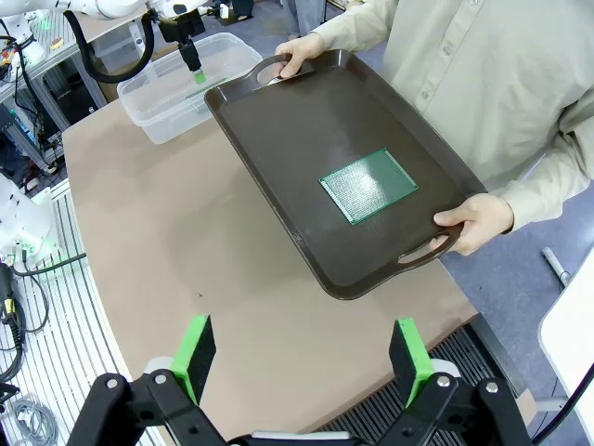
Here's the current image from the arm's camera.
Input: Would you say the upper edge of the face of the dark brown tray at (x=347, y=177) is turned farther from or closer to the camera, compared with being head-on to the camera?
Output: farther
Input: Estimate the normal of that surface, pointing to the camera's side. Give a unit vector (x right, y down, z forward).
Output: [0.04, -0.47, -0.88]
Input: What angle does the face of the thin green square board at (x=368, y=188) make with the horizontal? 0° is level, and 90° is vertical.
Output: 3 degrees
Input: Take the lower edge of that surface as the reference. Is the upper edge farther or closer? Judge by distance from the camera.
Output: farther
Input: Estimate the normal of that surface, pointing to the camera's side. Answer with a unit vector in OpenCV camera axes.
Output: [0.04, -0.47, -0.88]
